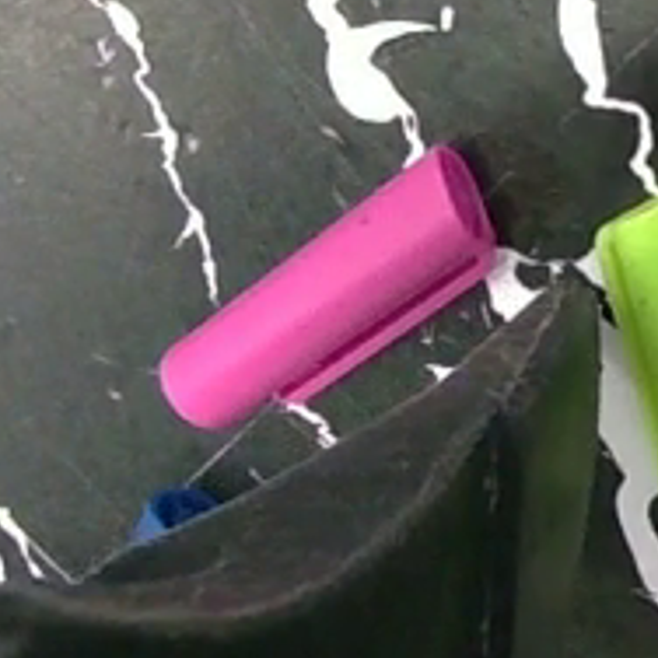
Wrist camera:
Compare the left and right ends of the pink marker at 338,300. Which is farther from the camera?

the left end

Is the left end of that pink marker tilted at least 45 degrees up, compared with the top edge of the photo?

no

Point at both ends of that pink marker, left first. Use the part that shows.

174,407 and 490,200

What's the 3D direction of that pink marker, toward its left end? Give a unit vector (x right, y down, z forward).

x=-0.72, y=0.48, z=0.51

